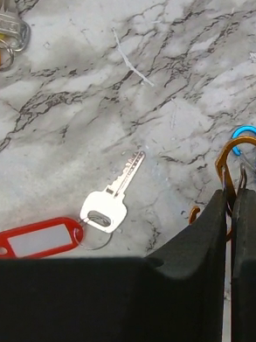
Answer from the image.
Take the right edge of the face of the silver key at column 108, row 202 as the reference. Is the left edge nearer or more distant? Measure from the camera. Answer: more distant
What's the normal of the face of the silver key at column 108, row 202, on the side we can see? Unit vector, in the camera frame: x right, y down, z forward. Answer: x=-0.11, y=-0.02, z=-0.99
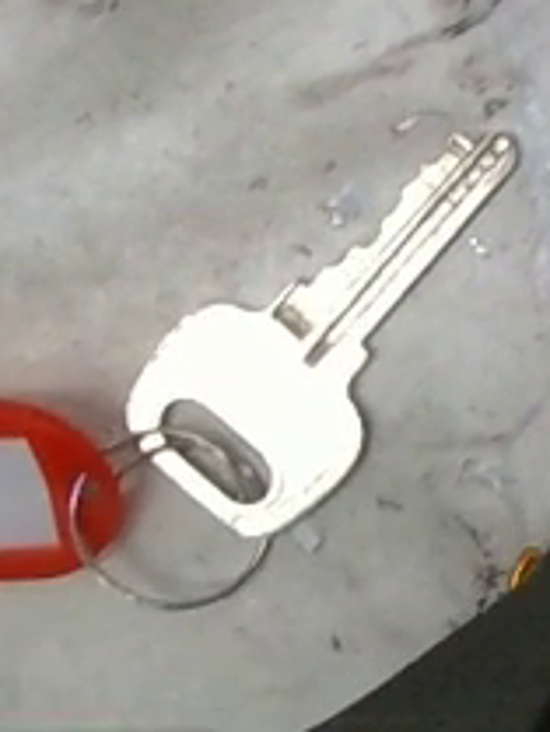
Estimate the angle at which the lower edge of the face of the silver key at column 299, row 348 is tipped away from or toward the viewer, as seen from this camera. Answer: 2° away from the viewer
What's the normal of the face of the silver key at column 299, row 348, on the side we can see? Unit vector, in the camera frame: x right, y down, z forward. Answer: x=-0.31, y=0.05, z=-0.95
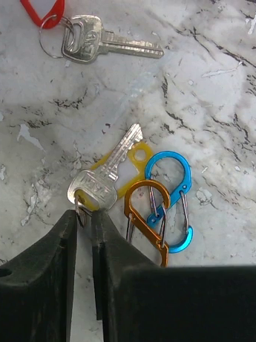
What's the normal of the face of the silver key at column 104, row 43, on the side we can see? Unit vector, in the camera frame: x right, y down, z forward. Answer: x=0.02, y=-0.03, z=-1.00
